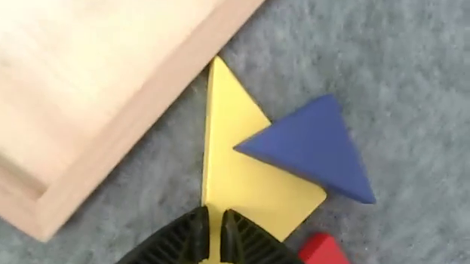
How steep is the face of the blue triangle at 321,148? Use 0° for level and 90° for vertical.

12°

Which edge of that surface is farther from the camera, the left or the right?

right

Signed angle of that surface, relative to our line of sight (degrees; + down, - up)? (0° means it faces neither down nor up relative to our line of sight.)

-6

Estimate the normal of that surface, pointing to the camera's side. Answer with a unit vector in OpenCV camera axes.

(0.36, -0.13, -0.92)

